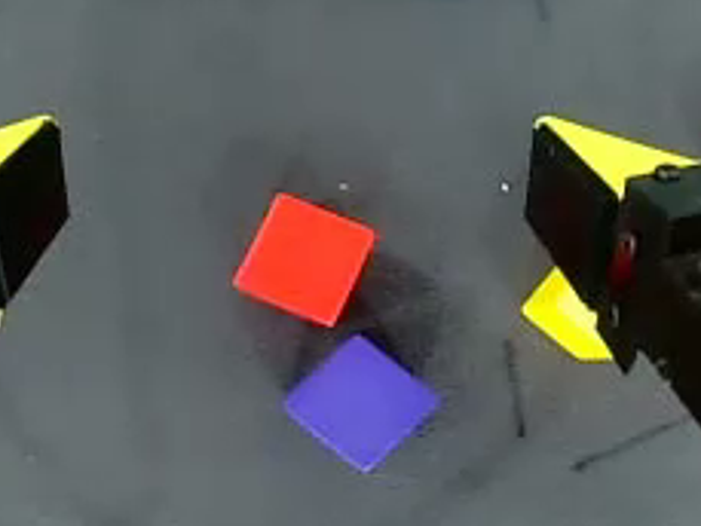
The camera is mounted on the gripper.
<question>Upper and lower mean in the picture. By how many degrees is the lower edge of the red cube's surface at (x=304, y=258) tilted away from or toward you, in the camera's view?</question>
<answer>Toward me by 7°.</answer>
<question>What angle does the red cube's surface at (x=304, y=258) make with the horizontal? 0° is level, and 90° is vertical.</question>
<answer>1°.</answer>
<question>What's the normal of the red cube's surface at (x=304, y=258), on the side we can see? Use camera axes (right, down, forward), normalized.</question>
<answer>x=0.07, y=-0.12, z=-0.99</answer>
